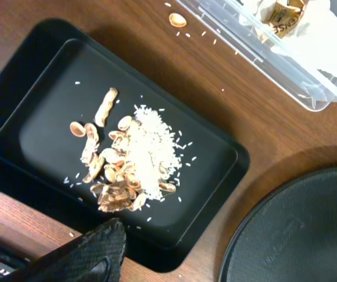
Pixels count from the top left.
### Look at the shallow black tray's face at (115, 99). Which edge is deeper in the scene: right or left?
Left.

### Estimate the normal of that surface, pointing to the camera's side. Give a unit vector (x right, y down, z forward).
(-0.11, 0.11, -0.99)

